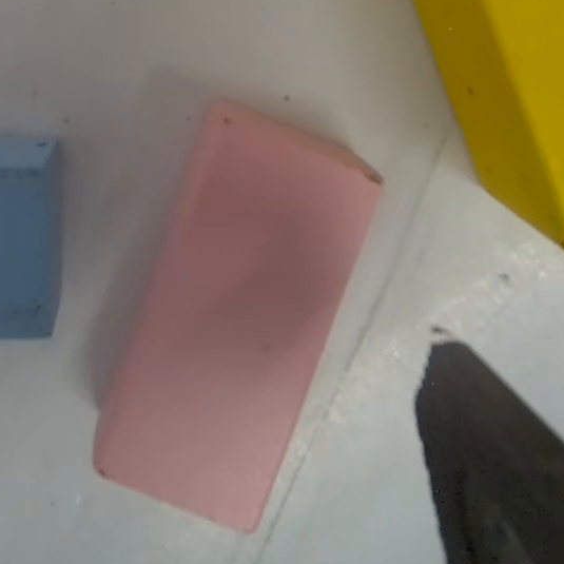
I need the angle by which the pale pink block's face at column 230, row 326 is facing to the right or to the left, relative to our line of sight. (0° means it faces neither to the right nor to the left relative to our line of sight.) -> 7 deg to the right
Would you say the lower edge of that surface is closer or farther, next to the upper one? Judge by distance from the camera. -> farther
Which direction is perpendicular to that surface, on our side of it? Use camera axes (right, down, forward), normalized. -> (0.18, 0.41, -0.90)
